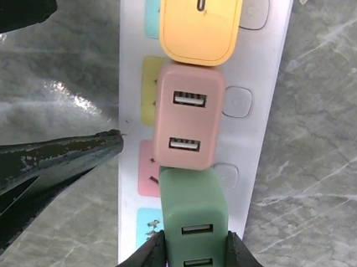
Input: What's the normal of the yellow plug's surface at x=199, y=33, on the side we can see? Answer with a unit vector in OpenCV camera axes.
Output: [-0.03, 0.26, -0.96]
